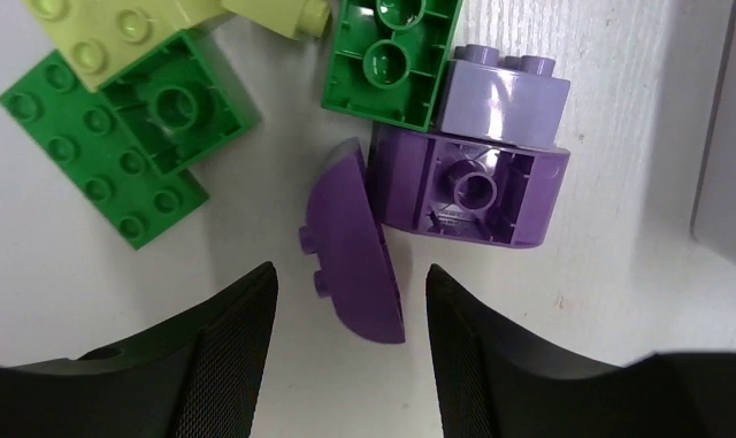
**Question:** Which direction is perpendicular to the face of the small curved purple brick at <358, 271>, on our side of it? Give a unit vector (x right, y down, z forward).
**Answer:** x=-0.02, y=0.38, z=-0.92

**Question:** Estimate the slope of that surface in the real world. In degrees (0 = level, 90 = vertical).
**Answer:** 3°.

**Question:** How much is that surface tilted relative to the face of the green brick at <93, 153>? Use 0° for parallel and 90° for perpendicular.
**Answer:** 2°.

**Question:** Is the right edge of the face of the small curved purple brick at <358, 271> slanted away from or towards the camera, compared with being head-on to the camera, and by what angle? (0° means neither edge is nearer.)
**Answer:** Towards by 3°.

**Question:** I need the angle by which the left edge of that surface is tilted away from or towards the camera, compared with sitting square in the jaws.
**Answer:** Away by 1°.

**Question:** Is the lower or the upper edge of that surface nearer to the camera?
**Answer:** Upper.

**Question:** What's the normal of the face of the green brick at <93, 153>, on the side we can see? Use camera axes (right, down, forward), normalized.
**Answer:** x=-0.01, y=0.35, z=-0.94

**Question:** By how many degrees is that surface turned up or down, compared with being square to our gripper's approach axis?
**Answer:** Up by 30°.

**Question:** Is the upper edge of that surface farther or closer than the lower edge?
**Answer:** Closer.

